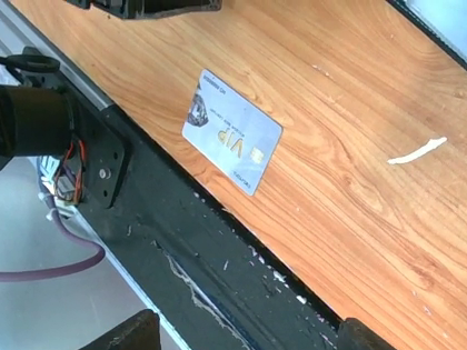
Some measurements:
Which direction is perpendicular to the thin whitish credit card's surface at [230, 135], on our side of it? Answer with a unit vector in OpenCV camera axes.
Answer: [-0.70, 0.05, -0.71]
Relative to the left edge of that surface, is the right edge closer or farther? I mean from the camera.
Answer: closer
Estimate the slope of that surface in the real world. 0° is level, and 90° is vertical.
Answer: 0 deg
